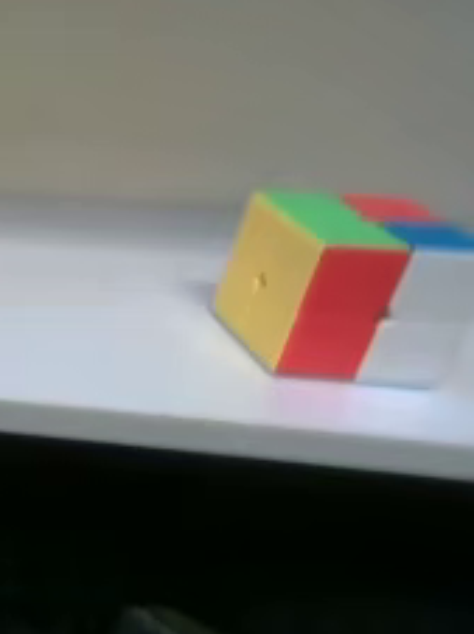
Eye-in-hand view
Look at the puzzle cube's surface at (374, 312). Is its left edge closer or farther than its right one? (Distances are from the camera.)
Closer
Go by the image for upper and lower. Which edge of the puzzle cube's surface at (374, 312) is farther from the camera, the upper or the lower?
Lower
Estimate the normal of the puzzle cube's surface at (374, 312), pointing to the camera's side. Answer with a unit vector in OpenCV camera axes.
(0.34, 0.47, -0.82)
